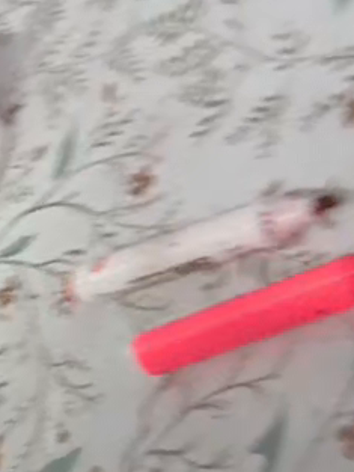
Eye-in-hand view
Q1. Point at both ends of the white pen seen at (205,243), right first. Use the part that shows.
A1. (343,199) and (68,287)

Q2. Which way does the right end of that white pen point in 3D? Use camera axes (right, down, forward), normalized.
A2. [0.72, -0.22, -0.65]

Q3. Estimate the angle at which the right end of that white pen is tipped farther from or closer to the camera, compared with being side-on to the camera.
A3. 40 degrees closer

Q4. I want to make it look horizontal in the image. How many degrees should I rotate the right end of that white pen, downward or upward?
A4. Turn it 18 degrees down

